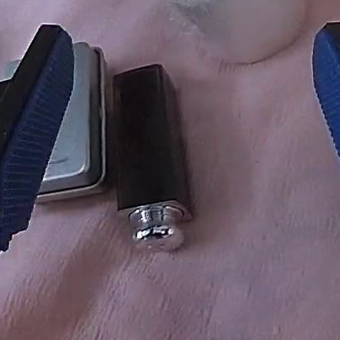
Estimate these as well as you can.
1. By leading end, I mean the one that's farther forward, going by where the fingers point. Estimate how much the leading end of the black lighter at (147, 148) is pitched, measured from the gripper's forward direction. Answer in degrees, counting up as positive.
21
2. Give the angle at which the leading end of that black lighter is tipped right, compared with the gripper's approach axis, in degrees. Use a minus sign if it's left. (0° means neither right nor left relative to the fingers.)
-8
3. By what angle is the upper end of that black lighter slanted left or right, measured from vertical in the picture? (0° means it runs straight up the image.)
Left by 5°
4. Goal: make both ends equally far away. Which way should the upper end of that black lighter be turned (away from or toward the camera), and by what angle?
Turn it toward the camera by 28°
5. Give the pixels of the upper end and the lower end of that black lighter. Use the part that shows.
(139, 66) and (155, 230)
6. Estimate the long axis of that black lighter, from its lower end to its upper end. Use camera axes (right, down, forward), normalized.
x=-0.10, y=-0.91, z=0.41
